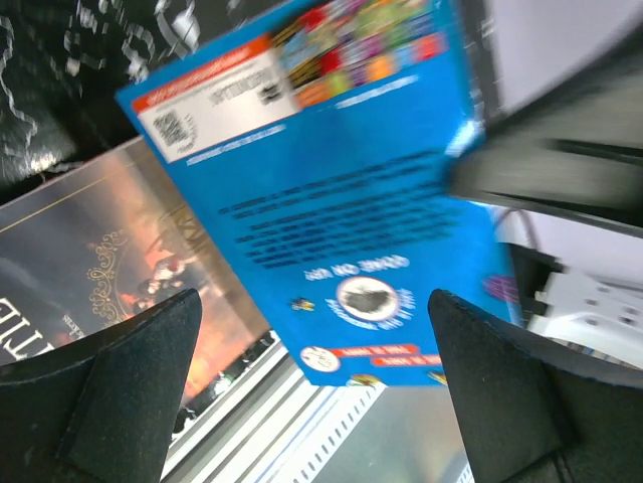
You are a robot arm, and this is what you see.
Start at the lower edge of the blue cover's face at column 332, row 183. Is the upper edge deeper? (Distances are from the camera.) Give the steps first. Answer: Normal (right, down, forward): (-0.20, 0.60, -0.77)
Result: No
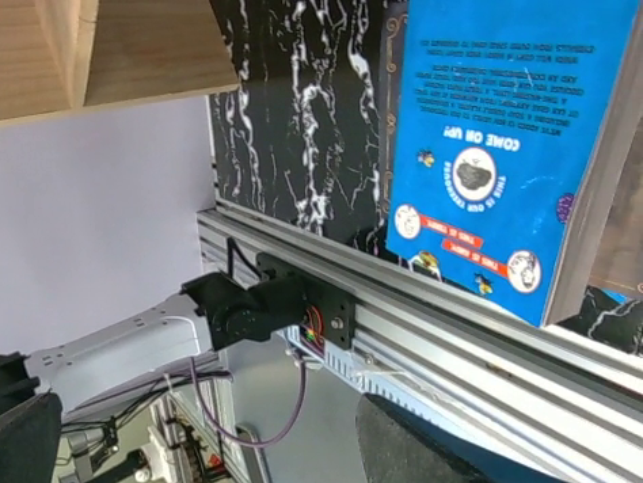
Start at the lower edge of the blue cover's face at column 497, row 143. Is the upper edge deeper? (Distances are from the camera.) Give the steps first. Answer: Normal (right, down, forward): (-0.83, 0.21, -0.52)
Result: No
